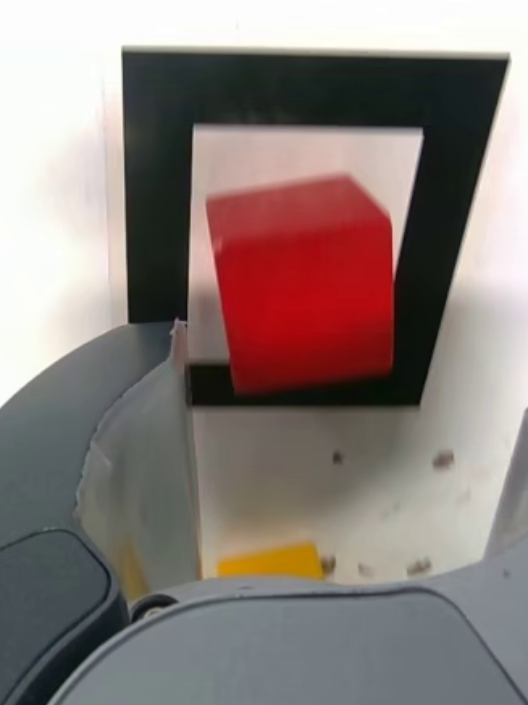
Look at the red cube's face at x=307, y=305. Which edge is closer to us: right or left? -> Left
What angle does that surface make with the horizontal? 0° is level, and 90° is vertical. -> 4 degrees
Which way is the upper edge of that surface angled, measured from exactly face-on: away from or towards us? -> Towards
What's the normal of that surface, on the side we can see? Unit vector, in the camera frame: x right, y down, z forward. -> [0.12, 0.42, -0.90]
